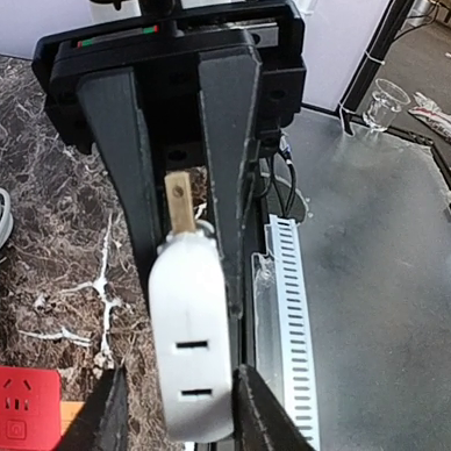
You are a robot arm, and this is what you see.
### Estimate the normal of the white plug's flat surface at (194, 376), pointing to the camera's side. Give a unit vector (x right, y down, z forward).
[0.04, 0.21, -0.98]

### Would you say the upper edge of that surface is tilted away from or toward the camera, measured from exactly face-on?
Toward.

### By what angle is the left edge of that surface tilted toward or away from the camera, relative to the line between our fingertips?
Away by 4 deg.

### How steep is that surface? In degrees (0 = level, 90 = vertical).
54 deg.

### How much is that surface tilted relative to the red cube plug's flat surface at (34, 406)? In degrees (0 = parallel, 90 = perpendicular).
53 deg.

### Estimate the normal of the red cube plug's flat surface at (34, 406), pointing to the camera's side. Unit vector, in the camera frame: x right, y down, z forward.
[0.31, -0.61, -0.73]

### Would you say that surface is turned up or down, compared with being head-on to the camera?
Up.

